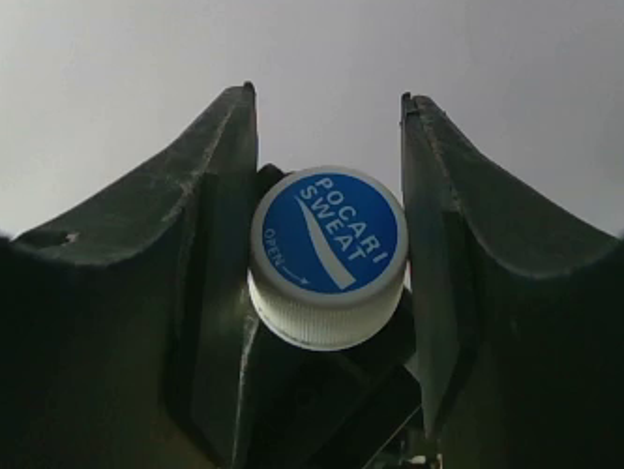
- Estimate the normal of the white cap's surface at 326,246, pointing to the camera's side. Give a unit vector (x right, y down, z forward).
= (-0.01, -0.47, -0.88)
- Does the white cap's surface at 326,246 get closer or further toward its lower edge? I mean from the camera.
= closer
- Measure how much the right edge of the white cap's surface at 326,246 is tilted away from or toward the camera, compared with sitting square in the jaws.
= 1° away
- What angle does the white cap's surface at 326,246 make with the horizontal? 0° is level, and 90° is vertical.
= 88°
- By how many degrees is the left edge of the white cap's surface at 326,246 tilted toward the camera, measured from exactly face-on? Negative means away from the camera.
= 0
